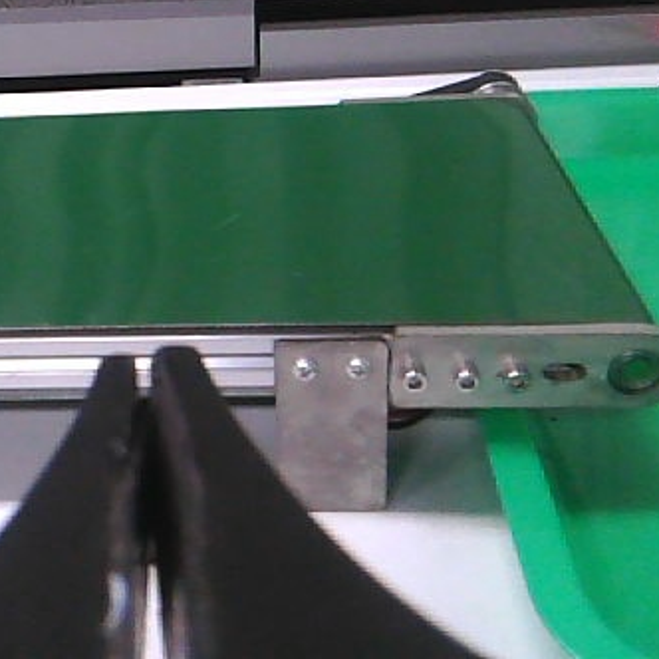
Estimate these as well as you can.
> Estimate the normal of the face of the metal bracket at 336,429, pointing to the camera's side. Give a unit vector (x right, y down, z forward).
[0.08, 0.61, -0.79]
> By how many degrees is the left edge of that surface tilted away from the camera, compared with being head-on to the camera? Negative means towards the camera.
-6
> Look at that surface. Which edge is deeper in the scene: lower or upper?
The lower edge.
